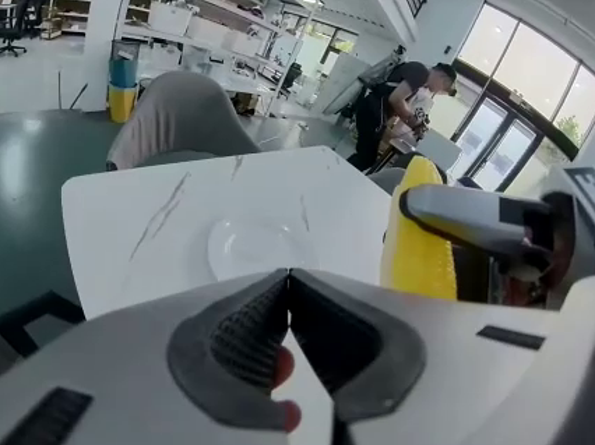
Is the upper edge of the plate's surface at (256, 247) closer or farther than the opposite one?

farther

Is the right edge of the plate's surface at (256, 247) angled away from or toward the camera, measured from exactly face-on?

away

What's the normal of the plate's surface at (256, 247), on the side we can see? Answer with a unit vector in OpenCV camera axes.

x=0.44, y=-0.64, z=-0.62

